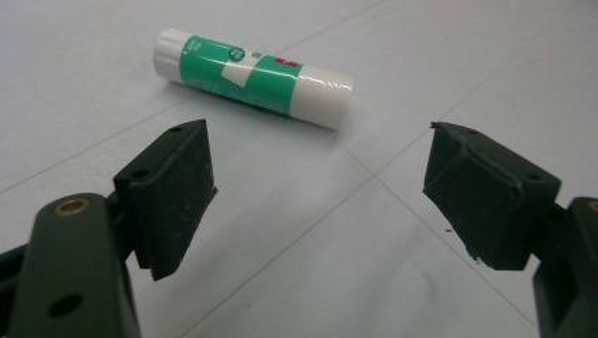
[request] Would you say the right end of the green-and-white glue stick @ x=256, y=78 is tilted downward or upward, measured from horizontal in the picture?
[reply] Downward.
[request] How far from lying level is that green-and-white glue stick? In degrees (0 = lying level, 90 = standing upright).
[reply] 1 degree.
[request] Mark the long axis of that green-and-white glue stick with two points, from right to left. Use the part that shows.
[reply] x=346, y=106 and x=154, y=47
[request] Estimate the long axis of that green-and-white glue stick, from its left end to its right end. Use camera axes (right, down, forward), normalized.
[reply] (0.95, 0.31, -0.06)
